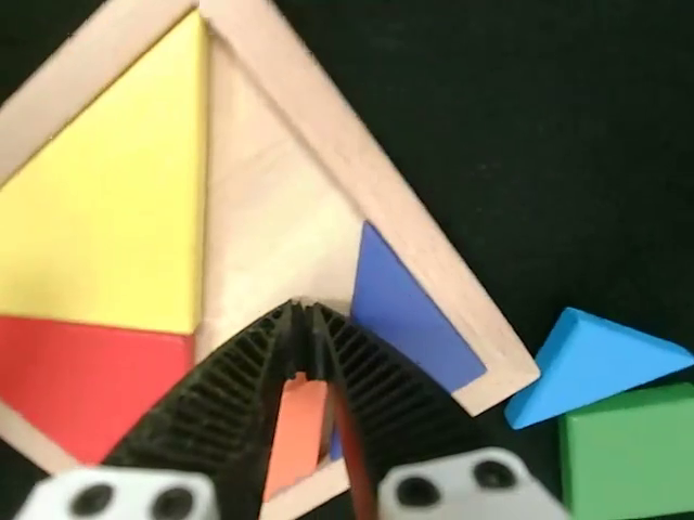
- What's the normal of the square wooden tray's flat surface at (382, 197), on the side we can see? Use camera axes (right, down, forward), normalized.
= [0.00, 0.38, -0.92]
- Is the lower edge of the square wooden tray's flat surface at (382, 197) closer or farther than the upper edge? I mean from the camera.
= farther
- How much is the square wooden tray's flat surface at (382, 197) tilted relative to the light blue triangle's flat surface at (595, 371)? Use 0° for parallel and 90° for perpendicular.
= 2°
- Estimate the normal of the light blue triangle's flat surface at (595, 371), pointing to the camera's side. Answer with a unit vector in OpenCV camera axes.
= [0.00, 0.41, -0.91]
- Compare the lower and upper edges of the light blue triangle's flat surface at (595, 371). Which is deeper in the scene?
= the lower edge
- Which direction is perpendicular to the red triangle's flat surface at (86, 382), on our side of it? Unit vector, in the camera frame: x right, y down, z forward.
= [0.01, 0.40, -0.92]
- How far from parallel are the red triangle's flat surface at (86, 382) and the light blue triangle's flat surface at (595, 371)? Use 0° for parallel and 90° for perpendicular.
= 1°
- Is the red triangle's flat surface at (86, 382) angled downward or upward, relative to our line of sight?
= downward
